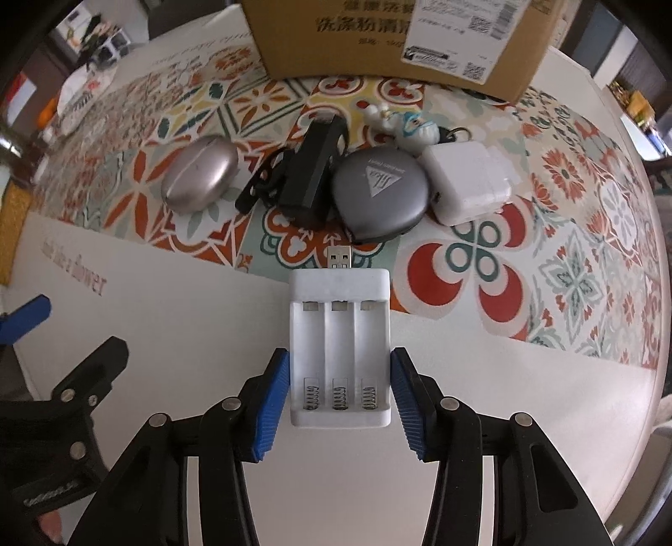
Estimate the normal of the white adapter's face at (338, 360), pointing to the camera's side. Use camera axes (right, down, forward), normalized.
x=-0.03, y=-0.24, z=-0.97
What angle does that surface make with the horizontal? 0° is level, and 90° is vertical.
4 degrees.
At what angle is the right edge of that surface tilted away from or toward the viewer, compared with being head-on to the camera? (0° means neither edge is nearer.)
1 degree toward.
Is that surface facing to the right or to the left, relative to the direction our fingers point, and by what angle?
1 degree left.
